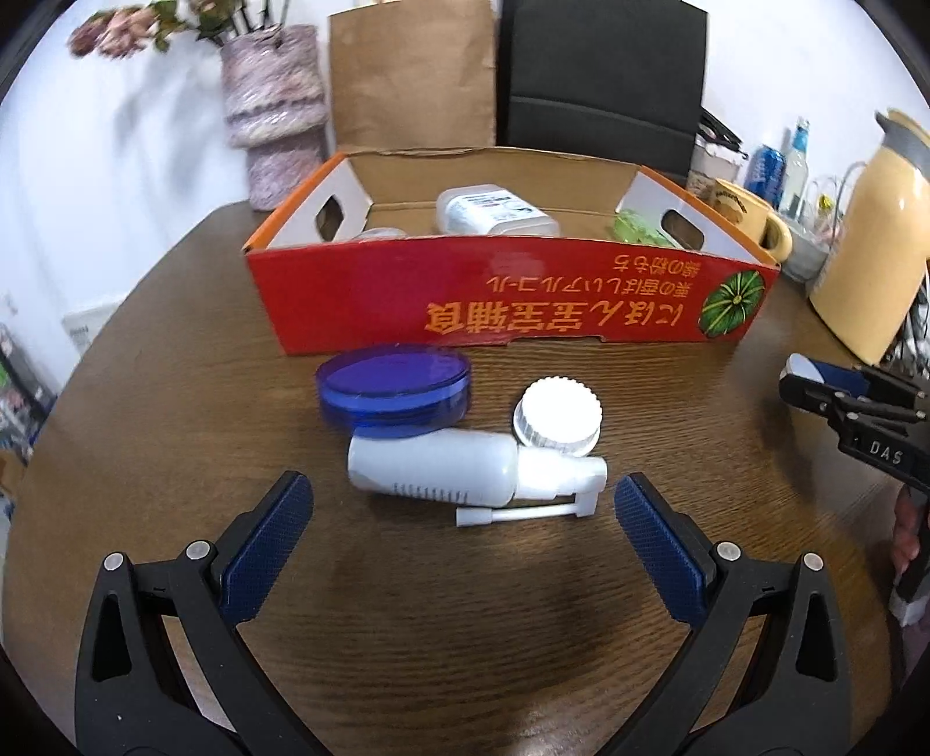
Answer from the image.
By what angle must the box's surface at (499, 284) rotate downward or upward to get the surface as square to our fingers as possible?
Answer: turn it 34° up
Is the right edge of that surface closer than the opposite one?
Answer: nope
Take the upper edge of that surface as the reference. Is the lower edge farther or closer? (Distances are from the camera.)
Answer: farther
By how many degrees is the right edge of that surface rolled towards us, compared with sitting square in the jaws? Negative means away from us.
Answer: -4
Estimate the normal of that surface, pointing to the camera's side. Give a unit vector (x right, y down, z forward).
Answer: (0.08, 0.77, -0.63)
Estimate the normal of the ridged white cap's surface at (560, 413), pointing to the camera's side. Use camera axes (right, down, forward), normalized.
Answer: (0.01, -0.66, -0.75)
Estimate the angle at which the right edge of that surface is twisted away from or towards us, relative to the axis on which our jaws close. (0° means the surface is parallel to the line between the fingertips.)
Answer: 1° towards
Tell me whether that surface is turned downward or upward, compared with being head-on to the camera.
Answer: up
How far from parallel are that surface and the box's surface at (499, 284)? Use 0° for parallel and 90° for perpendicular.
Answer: 88°
